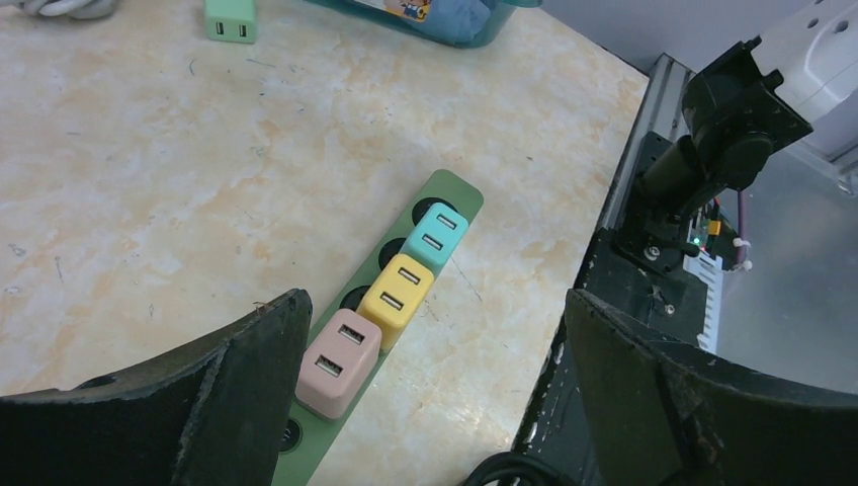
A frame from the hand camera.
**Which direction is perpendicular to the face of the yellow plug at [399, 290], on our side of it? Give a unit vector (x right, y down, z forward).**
[0.30, -0.49, -0.82]

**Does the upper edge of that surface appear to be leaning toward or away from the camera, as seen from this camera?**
Away.

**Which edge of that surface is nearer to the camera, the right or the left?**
Left.

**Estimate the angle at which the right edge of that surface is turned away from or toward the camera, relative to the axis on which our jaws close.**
Away by 18 degrees.

